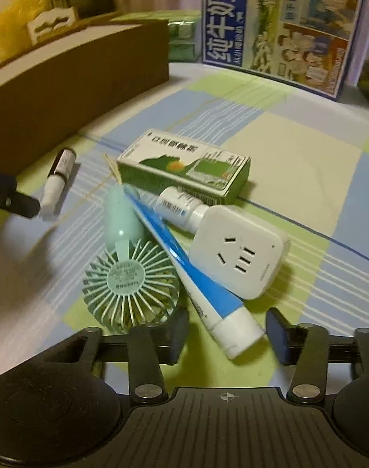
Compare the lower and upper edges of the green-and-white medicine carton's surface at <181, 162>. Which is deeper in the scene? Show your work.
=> Normal (right, down, forward): x=-0.11, y=-0.55, z=-0.83
Result: Upper
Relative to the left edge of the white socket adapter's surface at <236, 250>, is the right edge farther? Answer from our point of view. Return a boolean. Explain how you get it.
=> Normal (right, down, forward): x=-0.49, y=0.03, z=-0.87
Result: False
